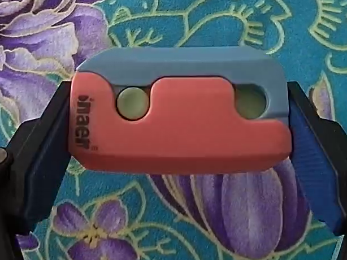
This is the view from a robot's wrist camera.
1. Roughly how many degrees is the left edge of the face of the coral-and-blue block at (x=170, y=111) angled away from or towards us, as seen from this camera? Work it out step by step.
Normal (right, down, forward): [-0.04, -0.12, -0.99]
Result: 3° away from us.
